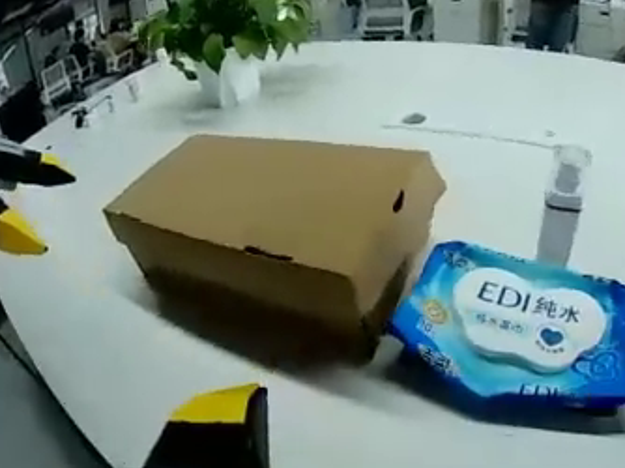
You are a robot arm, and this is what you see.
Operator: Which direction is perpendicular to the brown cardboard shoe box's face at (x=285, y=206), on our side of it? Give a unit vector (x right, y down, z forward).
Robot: (-0.23, -0.76, -0.61)
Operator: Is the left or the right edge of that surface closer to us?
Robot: right
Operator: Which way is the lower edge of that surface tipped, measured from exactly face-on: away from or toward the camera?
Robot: toward
